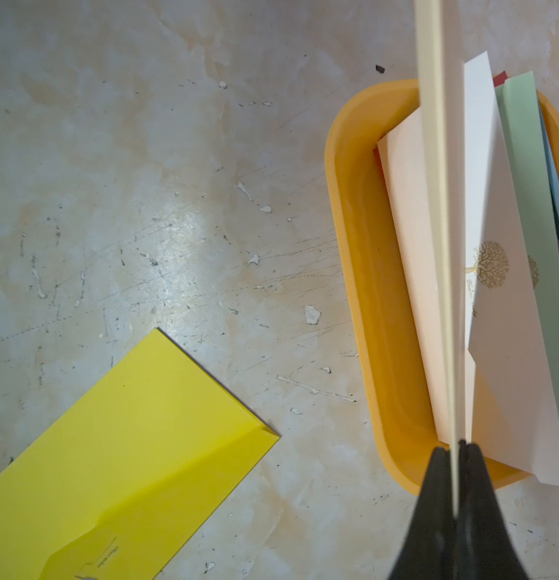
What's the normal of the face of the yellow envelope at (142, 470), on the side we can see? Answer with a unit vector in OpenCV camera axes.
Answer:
(-0.25, -0.01, -0.97)
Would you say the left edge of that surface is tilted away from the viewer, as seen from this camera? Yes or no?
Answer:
Yes.
